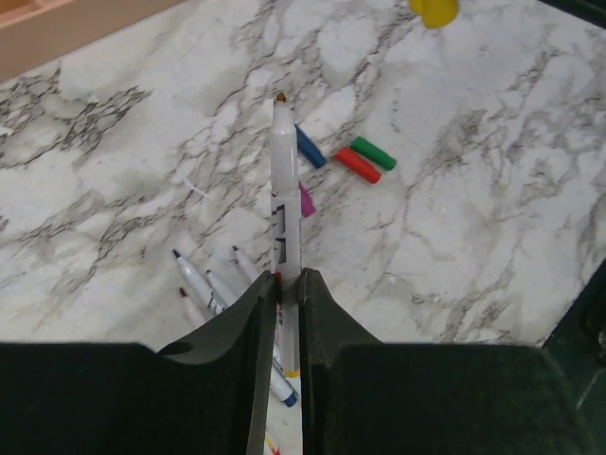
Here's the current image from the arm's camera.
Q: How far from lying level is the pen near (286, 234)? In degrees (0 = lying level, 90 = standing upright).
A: 36°
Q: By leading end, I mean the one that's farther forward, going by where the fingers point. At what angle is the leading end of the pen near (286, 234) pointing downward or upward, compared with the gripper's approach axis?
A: upward by 70°
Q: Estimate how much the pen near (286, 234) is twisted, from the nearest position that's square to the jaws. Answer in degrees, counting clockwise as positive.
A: 0
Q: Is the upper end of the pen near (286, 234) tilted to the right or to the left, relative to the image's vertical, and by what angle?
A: to the left by 2°
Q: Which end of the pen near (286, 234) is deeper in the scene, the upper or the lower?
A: the lower end
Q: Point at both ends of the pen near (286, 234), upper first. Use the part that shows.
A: (282, 92) and (290, 377)
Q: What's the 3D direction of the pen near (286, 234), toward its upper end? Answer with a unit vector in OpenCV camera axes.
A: (0.00, -0.87, -0.49)
